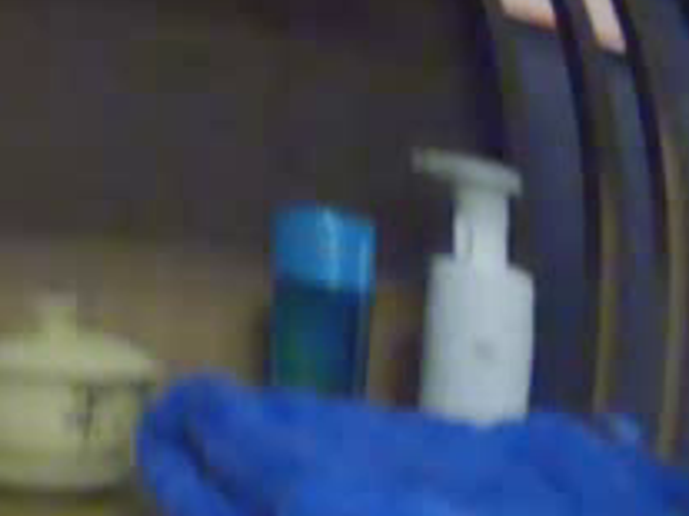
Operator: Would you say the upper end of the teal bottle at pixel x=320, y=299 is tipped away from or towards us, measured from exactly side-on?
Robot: Towards us.
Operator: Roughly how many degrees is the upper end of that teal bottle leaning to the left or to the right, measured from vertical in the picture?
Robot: To the right by 2 deg.
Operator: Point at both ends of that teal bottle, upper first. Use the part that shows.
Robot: x=322, y=205 and x=314, y=394
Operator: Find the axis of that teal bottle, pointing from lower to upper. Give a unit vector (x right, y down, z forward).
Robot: (0.10, -0.99, -0.10)
